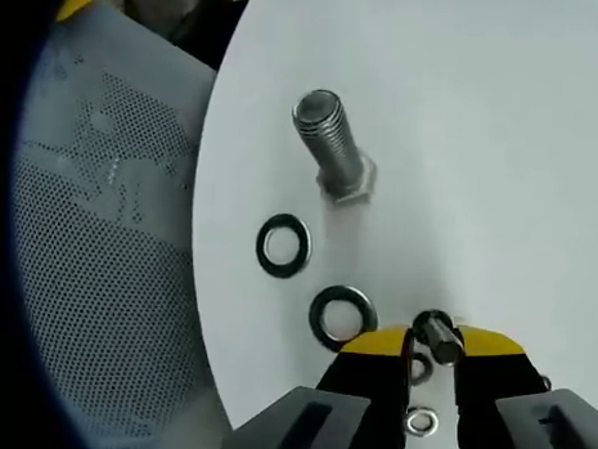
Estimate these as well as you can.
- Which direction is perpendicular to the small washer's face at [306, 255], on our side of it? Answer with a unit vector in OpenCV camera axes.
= (-0.39, -0.22, -0.90)
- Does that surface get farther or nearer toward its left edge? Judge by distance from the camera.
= Farther.
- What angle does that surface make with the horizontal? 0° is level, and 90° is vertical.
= 1 degree.
